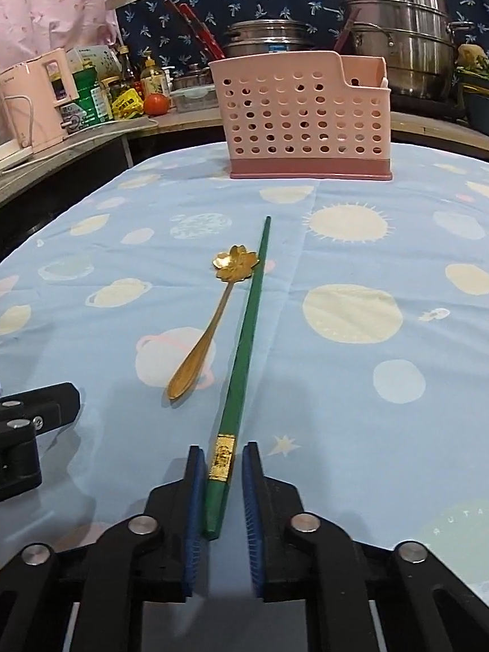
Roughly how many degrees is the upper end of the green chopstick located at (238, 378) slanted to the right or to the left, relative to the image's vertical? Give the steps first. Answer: Ends: upper (268, 216); lower (206, 539)
Result: 11 degrees right.
